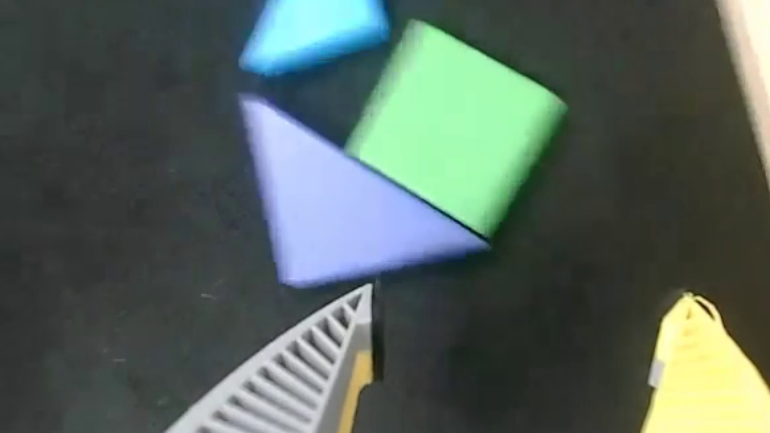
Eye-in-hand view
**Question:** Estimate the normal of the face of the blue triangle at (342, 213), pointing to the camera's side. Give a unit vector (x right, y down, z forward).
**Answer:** x=-0.22, y=-0.08, z=-0.97

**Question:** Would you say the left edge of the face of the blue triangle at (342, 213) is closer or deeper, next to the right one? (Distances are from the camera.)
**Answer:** Deeper

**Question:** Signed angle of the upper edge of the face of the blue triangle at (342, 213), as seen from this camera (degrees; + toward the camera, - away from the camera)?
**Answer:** -5

